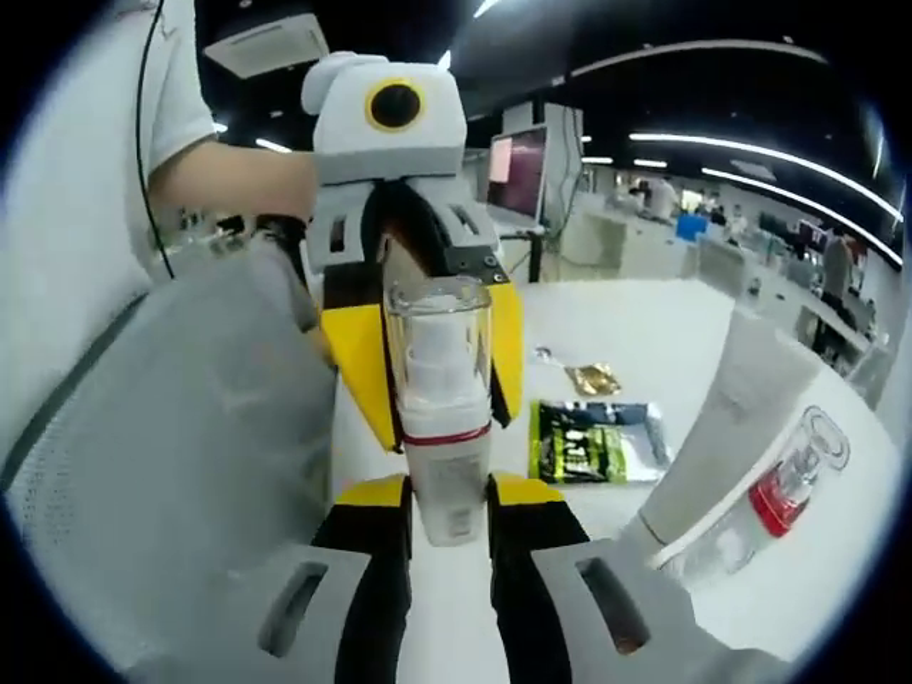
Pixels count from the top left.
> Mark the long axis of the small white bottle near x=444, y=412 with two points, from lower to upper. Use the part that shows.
x=455, y=545 and x=434, y=278
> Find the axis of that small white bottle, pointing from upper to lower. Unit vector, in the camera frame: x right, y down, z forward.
(0.05, 0.95, 0.31)
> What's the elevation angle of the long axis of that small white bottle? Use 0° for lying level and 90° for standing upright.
79 degrees.
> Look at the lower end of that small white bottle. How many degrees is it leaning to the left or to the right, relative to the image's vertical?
5 degrees right.
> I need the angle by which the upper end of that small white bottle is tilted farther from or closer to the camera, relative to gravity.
11 degrees farther.
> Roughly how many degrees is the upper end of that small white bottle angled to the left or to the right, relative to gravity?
2 degrees left.
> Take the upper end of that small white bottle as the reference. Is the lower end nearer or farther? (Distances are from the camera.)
Farther.
